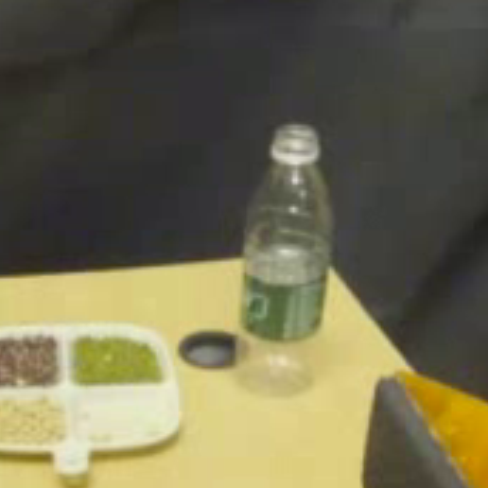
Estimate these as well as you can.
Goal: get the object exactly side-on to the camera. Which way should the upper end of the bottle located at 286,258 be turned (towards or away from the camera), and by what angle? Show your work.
Ends: upper 296,125; lower 273,391
Axis, lower to upper (right, down, forward): x=0.05, y=-0.95, z=-0.31
Result: turn it 20° away from the camera
